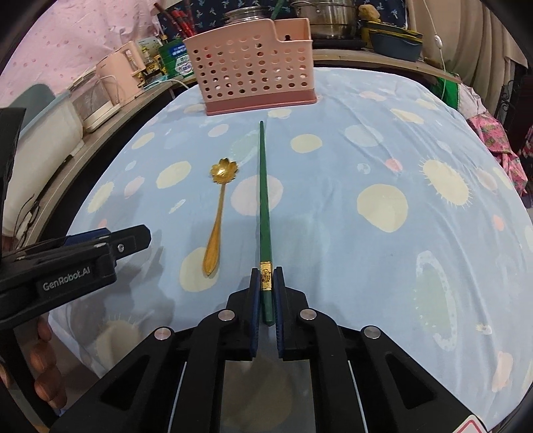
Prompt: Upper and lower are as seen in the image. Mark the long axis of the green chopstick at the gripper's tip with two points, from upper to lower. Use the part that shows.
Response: [261, 121] and [268, 326]

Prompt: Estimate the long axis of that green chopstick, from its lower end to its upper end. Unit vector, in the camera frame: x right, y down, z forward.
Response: [-0.03, -0.77, 0.64]

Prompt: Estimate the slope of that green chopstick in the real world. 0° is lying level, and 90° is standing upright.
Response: 2°.

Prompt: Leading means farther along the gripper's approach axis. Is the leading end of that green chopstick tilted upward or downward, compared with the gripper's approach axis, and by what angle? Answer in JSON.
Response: {"direction": "up", "degrees": 37}

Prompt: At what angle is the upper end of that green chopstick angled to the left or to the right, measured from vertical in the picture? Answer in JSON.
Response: {"direction": "left", "degrees": 2}

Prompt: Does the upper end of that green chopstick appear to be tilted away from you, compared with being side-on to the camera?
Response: Yes.

